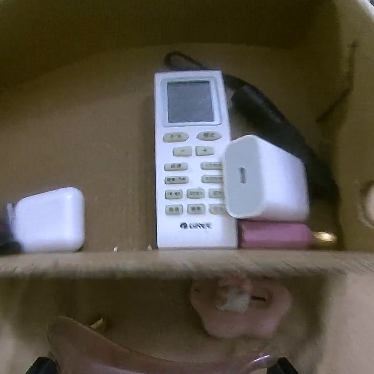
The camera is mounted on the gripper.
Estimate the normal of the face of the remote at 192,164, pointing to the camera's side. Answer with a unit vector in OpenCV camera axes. x=-0.05, y=-0.26, z=-0.96
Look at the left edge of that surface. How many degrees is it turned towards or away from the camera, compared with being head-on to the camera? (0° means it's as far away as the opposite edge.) 2° away
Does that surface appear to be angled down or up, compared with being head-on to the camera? up
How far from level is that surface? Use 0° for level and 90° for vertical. 16°
